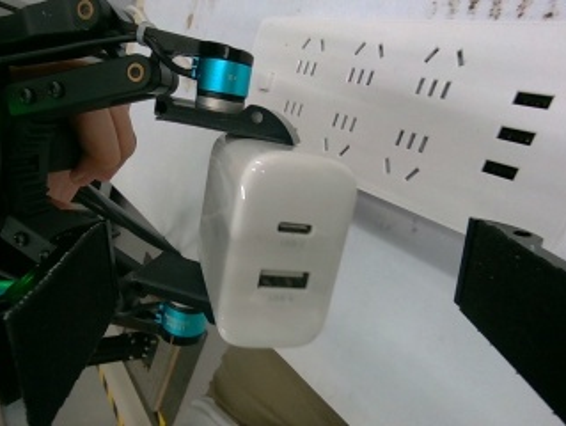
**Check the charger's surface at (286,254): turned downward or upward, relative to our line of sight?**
downward

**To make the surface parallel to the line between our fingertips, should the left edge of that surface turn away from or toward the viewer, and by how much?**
turn it 6 degrees away from the viewer

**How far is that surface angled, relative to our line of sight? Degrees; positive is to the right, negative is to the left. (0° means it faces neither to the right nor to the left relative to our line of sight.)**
13

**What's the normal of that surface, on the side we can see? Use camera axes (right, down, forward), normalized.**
[0.20, 0.29, -0.94]

